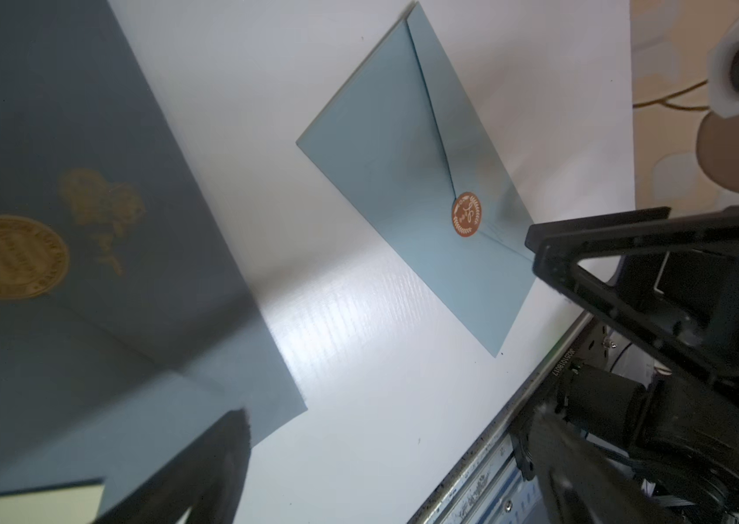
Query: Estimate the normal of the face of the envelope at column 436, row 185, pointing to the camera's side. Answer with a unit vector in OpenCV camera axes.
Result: (0.51, 0.12, -0.85)
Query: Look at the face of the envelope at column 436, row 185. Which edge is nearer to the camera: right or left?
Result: Left.
